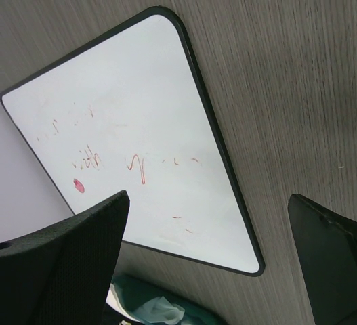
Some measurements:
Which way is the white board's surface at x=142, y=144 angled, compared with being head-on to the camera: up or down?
down
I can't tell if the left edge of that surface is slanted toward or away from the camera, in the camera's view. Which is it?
away
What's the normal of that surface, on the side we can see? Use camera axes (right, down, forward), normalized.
(-0.60, 0.50, -0.63)
